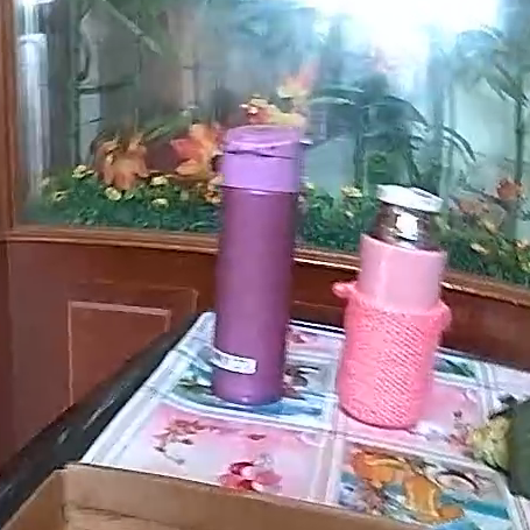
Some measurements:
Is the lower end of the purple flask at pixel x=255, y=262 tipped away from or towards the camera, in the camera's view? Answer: Away from the camera.
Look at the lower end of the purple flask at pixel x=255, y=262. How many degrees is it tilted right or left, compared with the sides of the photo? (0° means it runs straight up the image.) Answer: Left by 3 degrees.
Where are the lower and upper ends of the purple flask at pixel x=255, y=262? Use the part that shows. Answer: x=244, y=405 and x=261, y=120
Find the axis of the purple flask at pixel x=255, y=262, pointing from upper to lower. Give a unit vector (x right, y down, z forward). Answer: (-0.08, 0.98, 0.18)
